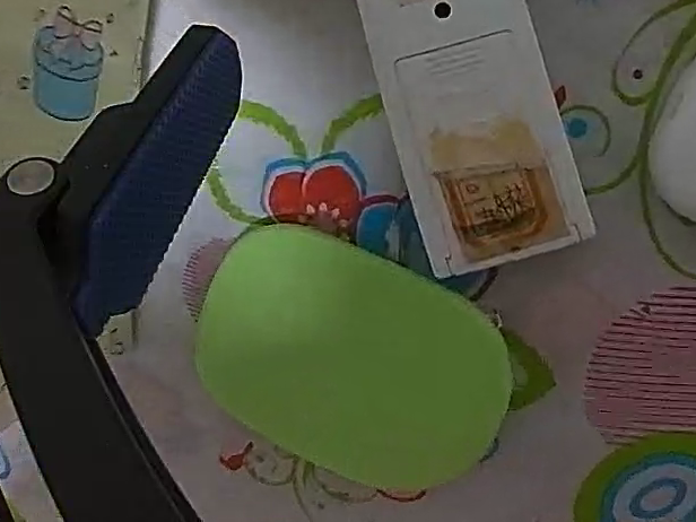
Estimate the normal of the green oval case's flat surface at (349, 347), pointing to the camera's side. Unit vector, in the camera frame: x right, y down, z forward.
x=-0.28, y=0.17, z=-0.95
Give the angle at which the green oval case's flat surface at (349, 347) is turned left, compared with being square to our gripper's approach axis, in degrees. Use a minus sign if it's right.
6
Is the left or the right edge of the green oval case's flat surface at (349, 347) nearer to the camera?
right
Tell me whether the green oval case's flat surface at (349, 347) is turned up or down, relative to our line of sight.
down
